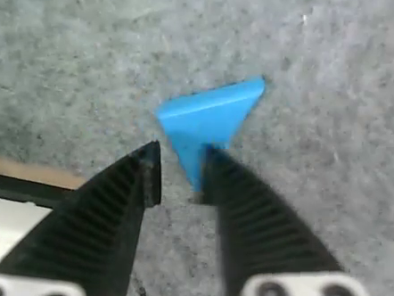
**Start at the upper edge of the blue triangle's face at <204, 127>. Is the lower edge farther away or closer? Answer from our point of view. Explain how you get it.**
Normal (right, down, forward): (0.03, 0.68, -0.73)
Result: Farther away

